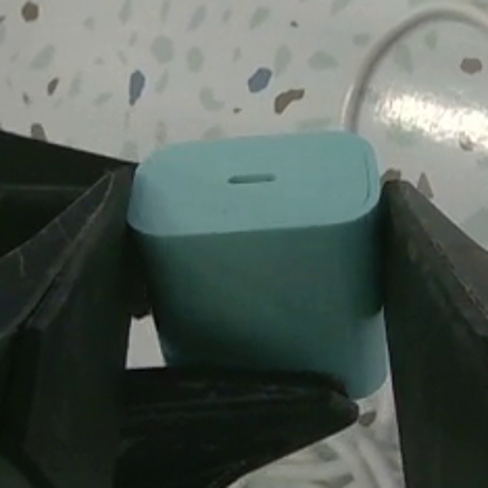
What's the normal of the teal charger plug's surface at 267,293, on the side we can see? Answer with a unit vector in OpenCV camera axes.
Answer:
(-0.07, 0.64, -0.77)
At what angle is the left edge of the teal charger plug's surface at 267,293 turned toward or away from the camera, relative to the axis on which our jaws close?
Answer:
2° away from the camera.
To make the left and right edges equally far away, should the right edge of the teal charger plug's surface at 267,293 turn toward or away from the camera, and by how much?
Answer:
Turn it 3° away from the camera.
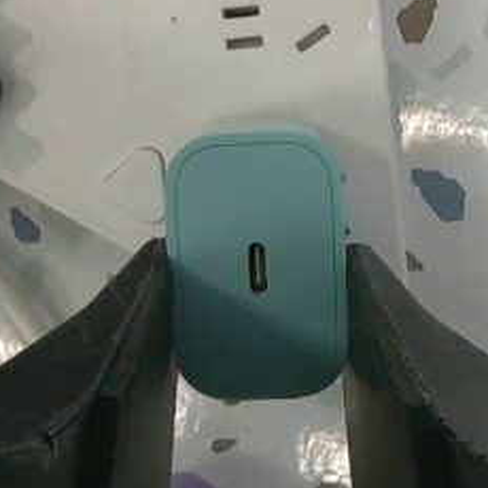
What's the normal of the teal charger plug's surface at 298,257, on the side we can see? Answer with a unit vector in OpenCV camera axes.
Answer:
(-0.04, 0.21, -0.98)
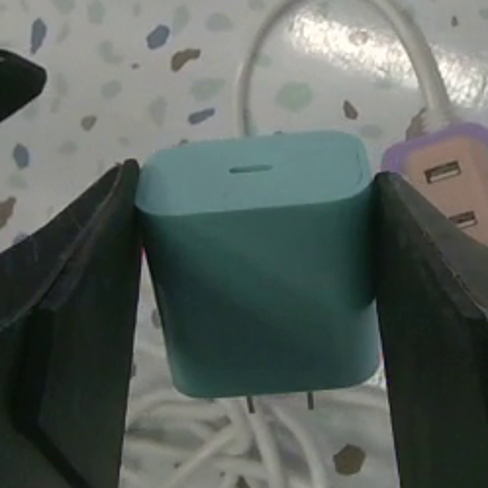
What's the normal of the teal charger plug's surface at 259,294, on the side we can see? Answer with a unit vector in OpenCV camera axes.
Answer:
(-0.04, 0.57, -0.82)
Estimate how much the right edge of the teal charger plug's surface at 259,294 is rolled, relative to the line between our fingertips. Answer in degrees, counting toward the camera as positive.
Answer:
1
